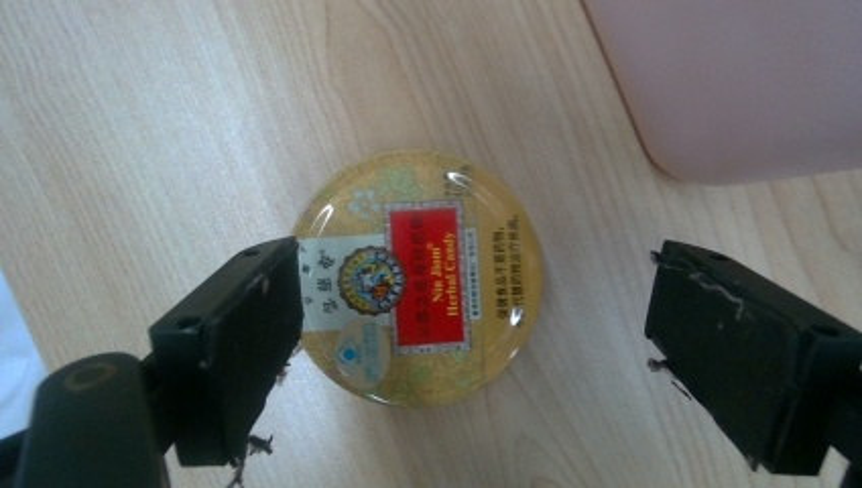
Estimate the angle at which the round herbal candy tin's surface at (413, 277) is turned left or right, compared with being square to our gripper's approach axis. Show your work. Normal (right, down, forward): (0.06, 0.00, -1.00)
Fingers: (-0.01, -0.31, 0.95)
Result: 3 degrees right
